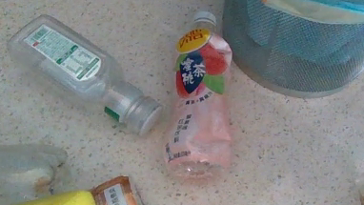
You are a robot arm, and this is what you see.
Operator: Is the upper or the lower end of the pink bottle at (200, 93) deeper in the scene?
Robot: Upper.
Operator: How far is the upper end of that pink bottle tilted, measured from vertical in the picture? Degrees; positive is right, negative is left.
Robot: 2
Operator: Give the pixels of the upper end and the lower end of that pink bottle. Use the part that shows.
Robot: (203, 11) and (196, 177)
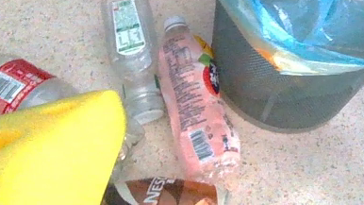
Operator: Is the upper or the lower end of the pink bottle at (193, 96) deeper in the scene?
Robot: Upper.
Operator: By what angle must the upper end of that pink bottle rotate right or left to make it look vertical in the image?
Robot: Turn it right by 15°.
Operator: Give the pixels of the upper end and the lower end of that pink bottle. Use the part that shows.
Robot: (172, 17) and (216, 182)
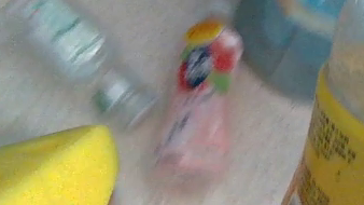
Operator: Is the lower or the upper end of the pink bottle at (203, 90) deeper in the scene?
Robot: Upper.
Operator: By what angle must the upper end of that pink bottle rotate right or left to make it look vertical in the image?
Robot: Turn it left by 11°.
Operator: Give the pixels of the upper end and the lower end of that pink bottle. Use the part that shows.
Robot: (218, 10) and (186, 178)
